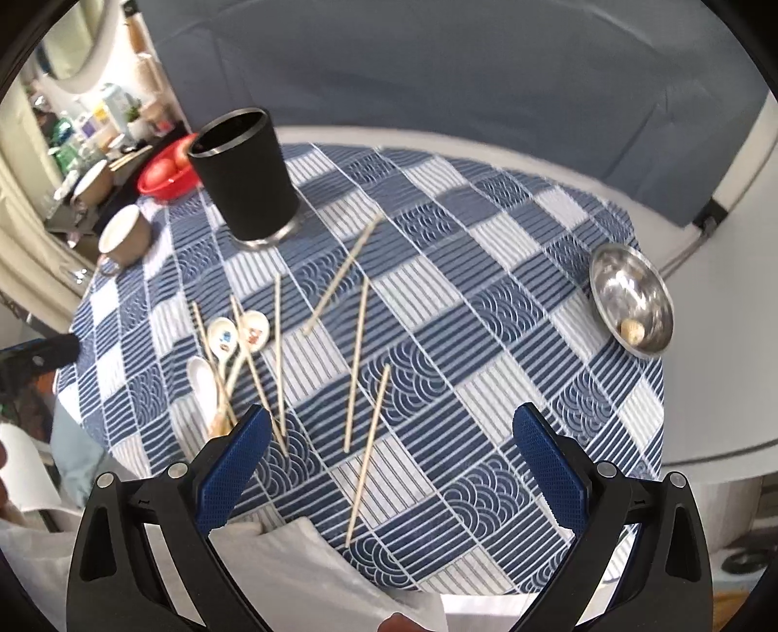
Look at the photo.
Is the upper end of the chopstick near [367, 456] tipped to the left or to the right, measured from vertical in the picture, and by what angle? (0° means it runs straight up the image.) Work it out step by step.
Ends: upper [387, 364]; lower [347, 546]
Result: 12° to the right
